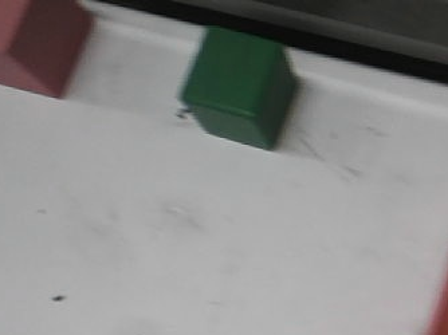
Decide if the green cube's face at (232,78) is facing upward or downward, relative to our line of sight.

up

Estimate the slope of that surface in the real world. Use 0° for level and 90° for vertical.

0°

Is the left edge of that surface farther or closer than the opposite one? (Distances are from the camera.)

farther

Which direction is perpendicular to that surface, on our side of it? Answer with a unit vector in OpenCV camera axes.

x=-0.30, y=-0.35, z=-0.89

